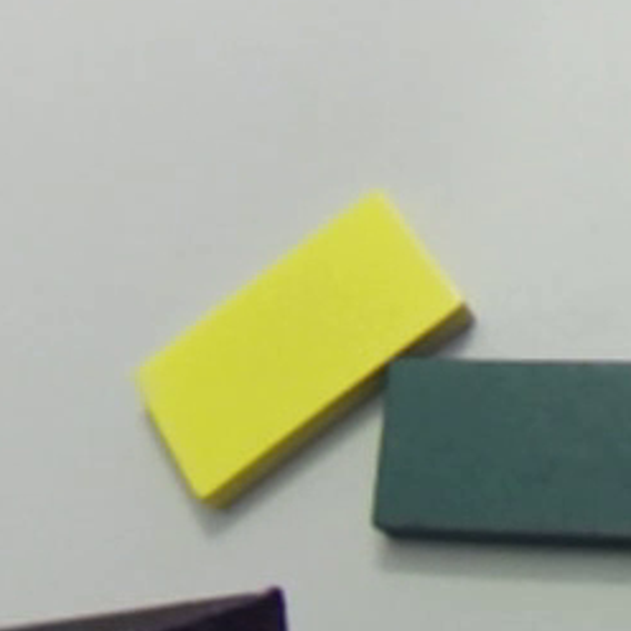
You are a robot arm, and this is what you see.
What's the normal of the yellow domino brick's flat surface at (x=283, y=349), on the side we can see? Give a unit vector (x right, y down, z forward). [-0.34, -0.34, -0.87]
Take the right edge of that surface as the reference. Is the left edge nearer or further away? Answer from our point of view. Further away.
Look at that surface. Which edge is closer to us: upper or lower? Lower.
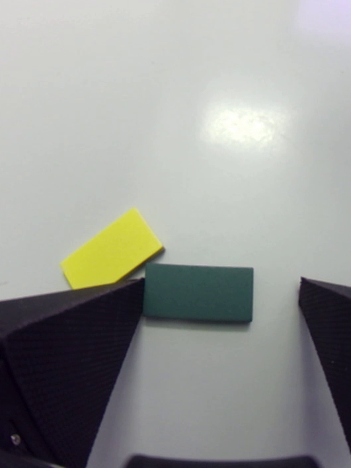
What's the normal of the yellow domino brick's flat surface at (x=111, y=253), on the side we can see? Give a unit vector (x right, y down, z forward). [-0.11, -0.23, -0.97]
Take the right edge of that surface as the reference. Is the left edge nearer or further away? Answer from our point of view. Further away.
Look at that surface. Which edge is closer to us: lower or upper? Lower.
